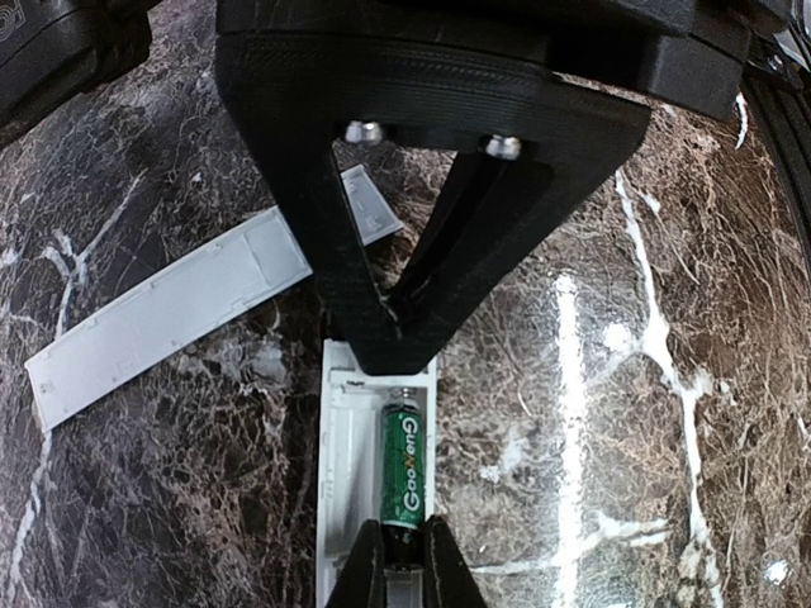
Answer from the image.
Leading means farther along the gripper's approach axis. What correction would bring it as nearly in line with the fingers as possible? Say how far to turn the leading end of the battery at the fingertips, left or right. Turn it 2° left
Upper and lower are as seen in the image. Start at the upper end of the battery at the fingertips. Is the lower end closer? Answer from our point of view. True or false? True
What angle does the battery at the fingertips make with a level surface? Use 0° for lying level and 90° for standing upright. 17°
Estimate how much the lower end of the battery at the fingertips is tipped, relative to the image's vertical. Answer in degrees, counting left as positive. 1
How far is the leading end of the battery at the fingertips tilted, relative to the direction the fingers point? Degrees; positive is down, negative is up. -32
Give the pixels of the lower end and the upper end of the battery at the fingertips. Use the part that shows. (402, 569) and (404, 389)
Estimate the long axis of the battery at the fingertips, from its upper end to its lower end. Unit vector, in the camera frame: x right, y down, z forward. x=-0.01, y=0.83, z=-0.56
